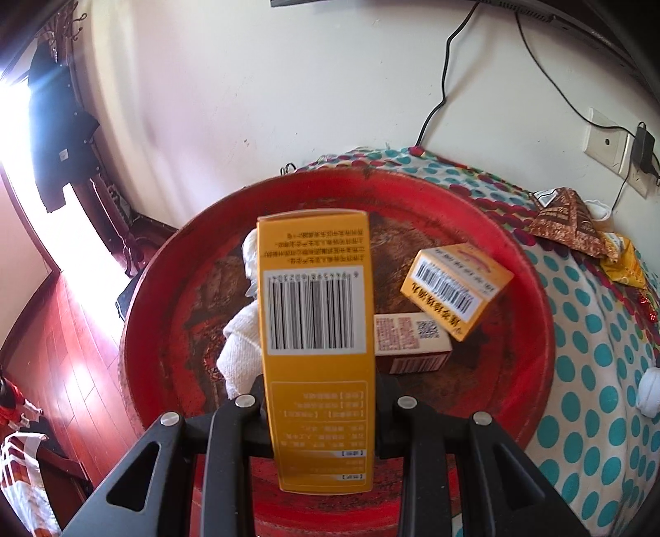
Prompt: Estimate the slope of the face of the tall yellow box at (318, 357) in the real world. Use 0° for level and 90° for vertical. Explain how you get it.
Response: Normal (right, down, forward): [-0.04, -0.12, -0.99]
Up: [-0.06, -0.70, -0.71]
Result: 38 deg

